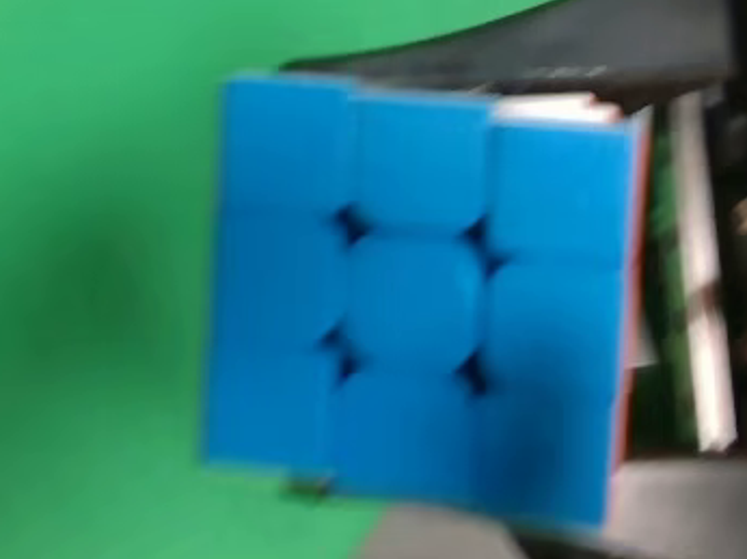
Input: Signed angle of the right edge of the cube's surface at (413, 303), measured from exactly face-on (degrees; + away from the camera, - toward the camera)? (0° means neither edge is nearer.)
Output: -2
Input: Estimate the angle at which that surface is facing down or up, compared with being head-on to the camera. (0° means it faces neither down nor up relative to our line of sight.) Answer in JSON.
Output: {"direction": "down", "degrees": 10}
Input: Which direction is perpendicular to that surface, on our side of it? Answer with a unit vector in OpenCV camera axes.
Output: [-0.07, 0.15, -0.99]
